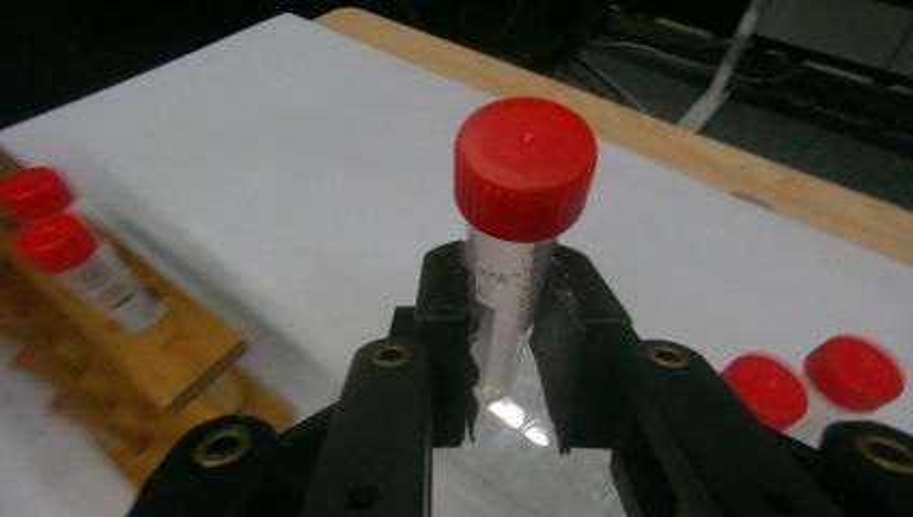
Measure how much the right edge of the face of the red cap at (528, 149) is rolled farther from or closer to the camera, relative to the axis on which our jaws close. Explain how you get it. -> Normal (right, down, forward): x=-0.03, y=-0.52, z=-0.86
Line between the fingertips: x=1.00, y=0.01, z=0.01
Result: Closer by 2 degrees.
